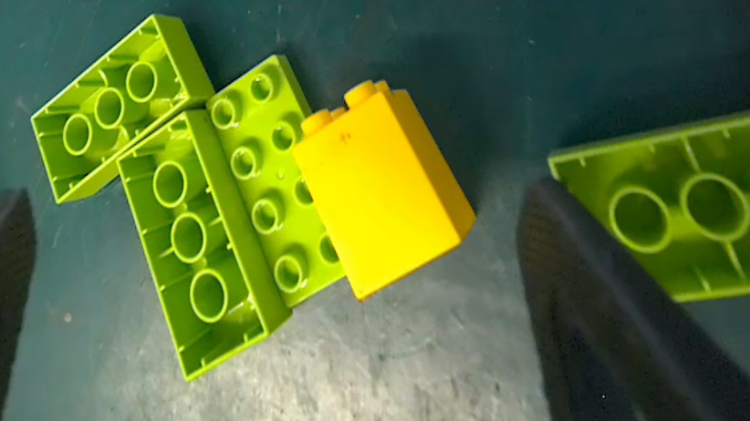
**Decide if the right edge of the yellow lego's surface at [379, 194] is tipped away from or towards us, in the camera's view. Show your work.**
Normal (right, down, forward): [-0.19, 0.12, -0.97]
Result: towards us

